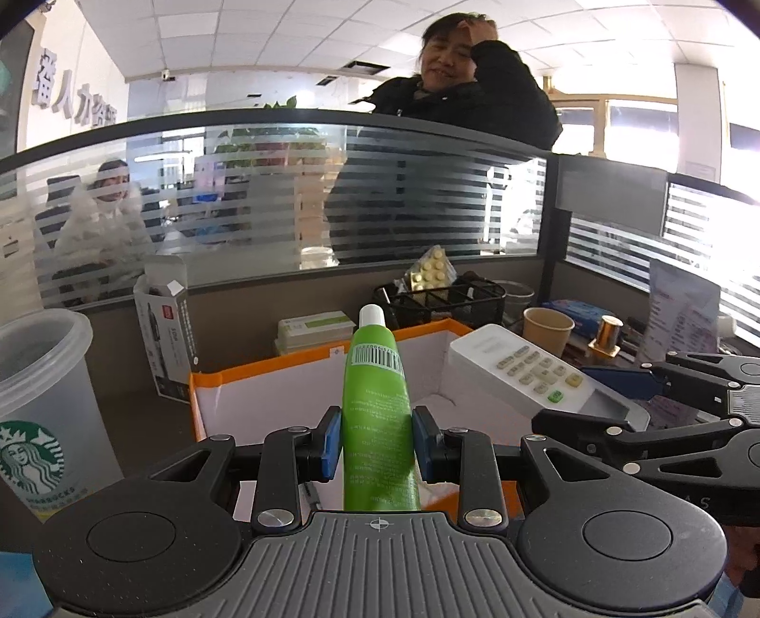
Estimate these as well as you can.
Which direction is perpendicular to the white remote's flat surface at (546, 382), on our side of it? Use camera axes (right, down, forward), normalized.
[0.02, -0.84, -0.54]
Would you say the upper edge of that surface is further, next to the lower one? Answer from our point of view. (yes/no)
yes
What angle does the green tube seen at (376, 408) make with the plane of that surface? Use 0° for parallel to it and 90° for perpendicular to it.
2°
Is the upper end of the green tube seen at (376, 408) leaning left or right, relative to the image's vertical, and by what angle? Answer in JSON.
{"direction": "left", "degrees": 3}
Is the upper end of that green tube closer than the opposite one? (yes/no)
no
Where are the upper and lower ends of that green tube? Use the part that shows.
(371, 304) and (382, 512)
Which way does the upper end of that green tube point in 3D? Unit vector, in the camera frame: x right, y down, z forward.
[-0.04, -0.57, 0.82]
